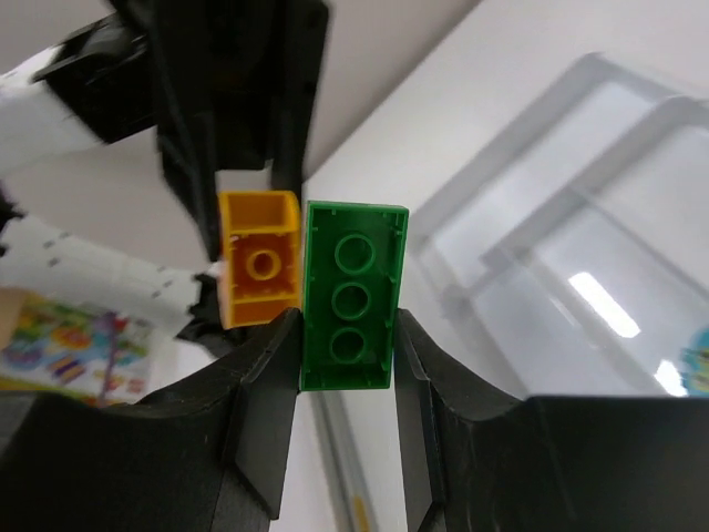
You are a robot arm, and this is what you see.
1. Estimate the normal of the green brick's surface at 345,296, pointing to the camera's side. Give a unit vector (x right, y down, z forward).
[0.19, 0.23, -0.95]
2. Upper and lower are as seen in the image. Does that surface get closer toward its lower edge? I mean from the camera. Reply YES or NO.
NO
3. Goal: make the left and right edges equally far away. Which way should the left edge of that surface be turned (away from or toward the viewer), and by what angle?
Turn it away from the viewer by 10 degrees.
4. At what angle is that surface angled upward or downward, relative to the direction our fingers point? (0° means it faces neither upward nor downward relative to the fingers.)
Up by 37 degrees.
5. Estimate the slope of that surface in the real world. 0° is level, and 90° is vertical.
69 degrees.
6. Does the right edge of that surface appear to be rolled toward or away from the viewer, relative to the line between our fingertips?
Away.
